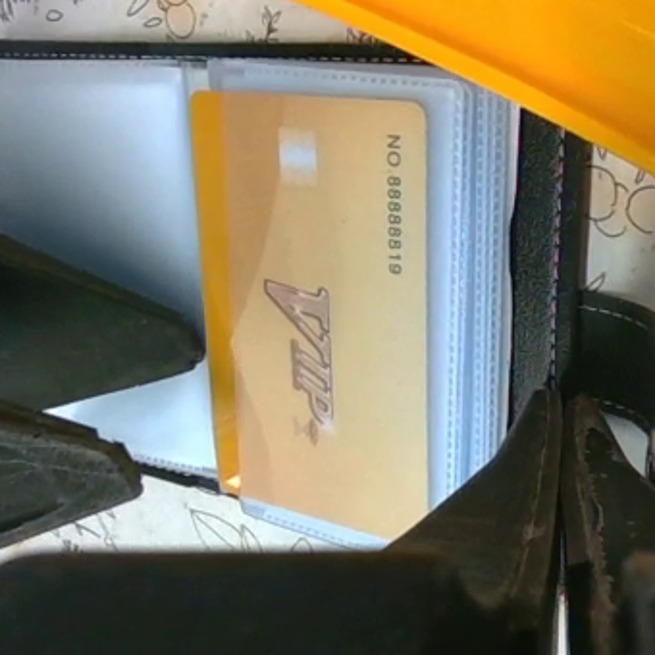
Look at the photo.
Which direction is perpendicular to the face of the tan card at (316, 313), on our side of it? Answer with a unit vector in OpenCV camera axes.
x=-0.64, y=0.24, z=-0.73

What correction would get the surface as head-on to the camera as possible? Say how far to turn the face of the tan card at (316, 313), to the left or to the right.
Turn it 42° to the right

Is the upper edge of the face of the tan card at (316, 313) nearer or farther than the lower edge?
Nearer

